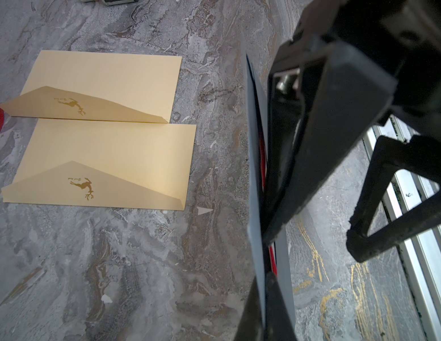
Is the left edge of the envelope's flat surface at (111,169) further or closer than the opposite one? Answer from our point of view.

further

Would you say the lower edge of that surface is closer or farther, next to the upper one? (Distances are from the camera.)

closer

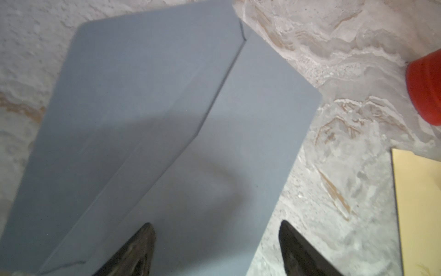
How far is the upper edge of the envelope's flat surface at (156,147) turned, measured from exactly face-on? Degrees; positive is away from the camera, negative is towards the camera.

7

